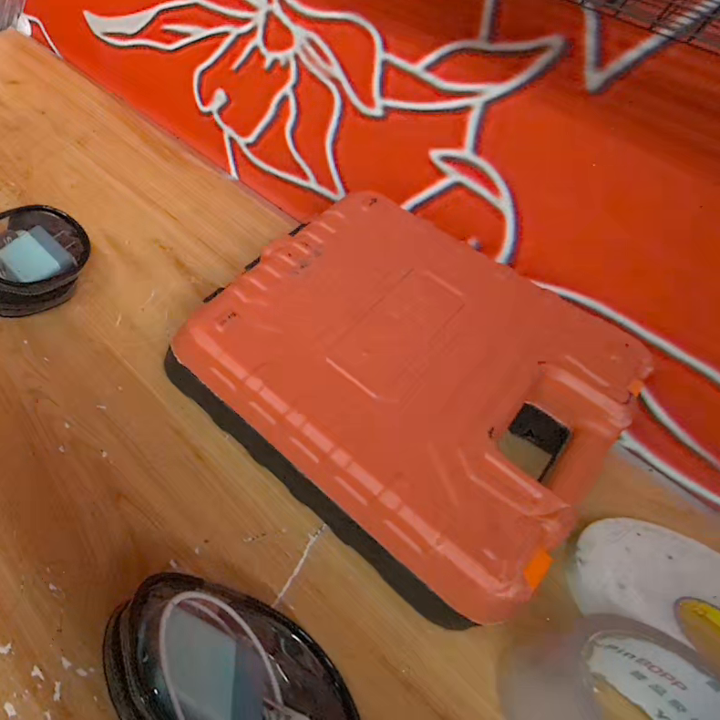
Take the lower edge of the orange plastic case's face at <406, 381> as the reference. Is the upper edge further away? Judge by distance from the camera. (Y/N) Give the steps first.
Normal (right, down, forward): (0.50, -0.59, -0.63)
Result: Y
